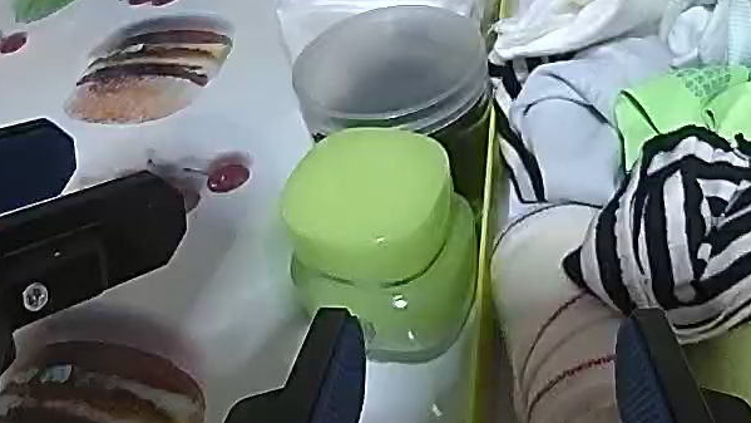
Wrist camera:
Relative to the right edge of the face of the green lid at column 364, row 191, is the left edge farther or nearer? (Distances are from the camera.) Farther.
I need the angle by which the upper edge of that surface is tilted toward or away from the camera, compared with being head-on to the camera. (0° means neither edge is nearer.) Away from the camera by 43 degrees.
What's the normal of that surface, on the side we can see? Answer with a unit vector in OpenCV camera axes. x=-0.21, y=-0.65, z=-0.73
